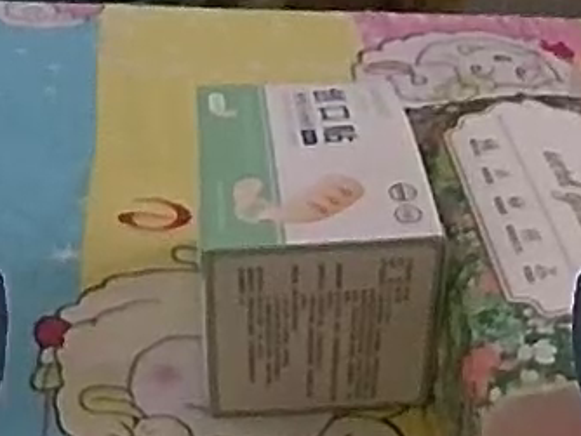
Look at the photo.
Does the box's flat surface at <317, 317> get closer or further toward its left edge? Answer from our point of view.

Closer.

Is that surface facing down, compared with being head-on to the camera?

Yes.

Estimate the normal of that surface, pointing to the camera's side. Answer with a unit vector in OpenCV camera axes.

[0.11, 0.57, -0.81]

